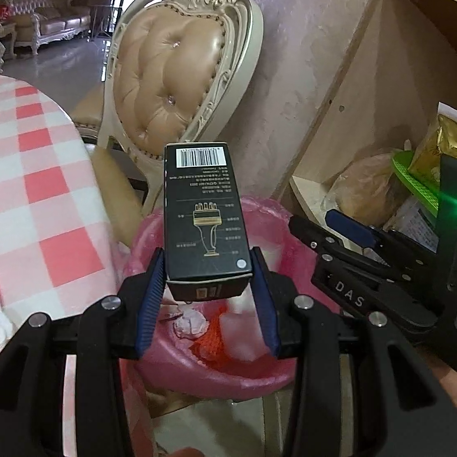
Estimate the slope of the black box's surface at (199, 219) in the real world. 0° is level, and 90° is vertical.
19 degrees
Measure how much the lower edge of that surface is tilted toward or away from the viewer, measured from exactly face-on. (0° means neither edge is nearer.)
28 degrees toward
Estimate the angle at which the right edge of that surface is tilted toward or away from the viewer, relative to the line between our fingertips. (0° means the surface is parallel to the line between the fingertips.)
4 degrees away
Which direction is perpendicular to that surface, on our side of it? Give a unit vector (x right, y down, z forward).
x=0.16, y=-0.43, z=-0.89
